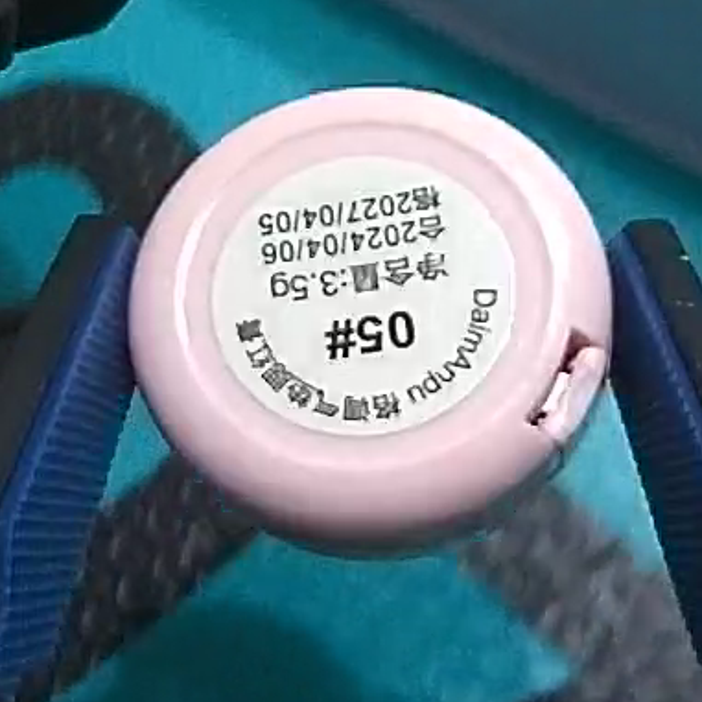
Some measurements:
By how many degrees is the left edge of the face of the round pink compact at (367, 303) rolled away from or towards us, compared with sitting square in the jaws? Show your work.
Normal (right, down, forward): [-0.11, -0.31, -0.94]
Line between the fingertips: [1.00, 0.01, -0.02]
Result: Away by 5°
